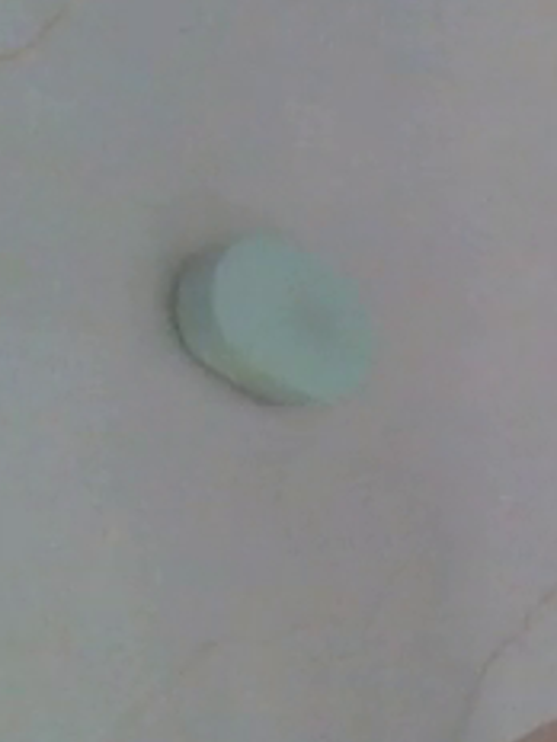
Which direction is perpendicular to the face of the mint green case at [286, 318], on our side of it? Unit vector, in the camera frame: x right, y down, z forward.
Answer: x=0.57, y=-0.10, z=-0.82
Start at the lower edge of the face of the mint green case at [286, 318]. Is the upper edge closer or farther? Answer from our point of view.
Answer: Farther
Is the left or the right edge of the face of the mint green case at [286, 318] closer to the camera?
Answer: Left
